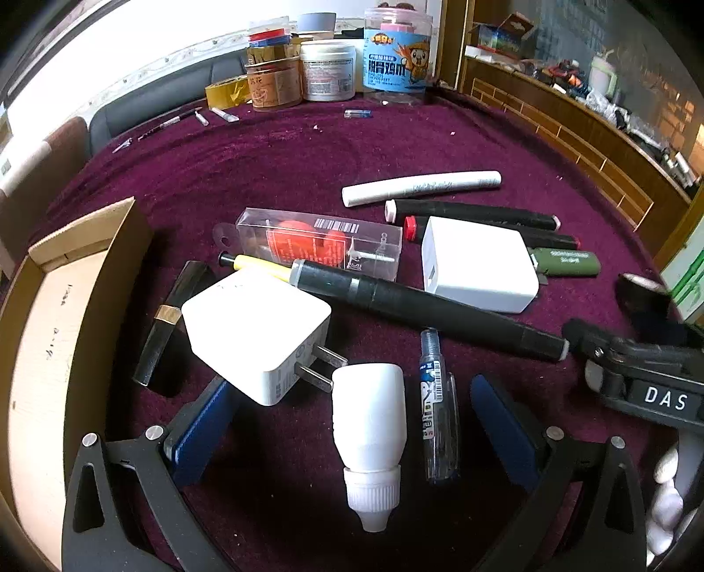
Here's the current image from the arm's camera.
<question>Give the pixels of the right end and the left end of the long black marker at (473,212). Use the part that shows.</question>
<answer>(560,224) and (384,207)</answer>
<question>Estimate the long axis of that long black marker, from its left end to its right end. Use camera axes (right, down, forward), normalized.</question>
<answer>[1.00, -0.02, 0.05]</answer>
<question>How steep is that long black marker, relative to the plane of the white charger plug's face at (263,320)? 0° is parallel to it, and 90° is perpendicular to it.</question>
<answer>9 deg.</answer>
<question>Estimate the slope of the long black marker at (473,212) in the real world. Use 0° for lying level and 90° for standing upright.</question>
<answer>1 deg.</answer>
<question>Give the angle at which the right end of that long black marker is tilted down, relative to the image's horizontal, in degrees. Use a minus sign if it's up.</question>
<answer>6</answer>
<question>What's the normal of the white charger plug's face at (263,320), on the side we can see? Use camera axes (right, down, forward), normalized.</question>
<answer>[0.18, -0.73, -0.66]</answer>
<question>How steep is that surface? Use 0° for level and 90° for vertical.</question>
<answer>16 deg.</answer>
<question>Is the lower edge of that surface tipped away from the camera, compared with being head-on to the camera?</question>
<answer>No.</answer>
